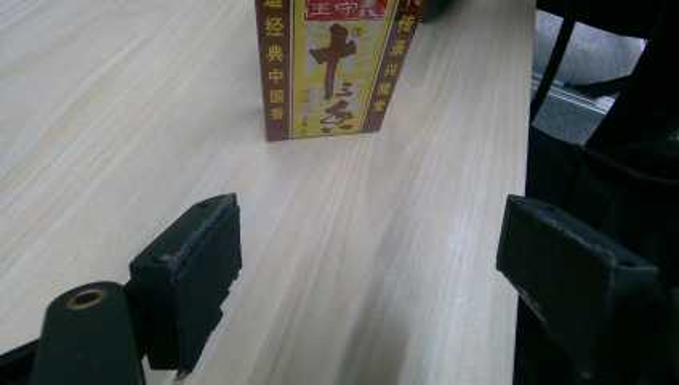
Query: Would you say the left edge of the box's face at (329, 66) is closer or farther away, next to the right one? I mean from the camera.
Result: closer
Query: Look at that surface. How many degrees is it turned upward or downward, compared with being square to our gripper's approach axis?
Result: downward by 41 degrees
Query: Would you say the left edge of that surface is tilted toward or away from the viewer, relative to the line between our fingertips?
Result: toward the viewer
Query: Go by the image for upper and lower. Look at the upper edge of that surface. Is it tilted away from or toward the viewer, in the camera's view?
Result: toward the viewer
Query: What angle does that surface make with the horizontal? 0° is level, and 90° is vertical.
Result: 88 degrees
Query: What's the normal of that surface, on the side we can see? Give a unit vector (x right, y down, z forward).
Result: [0.17, 0.84, -0.51]
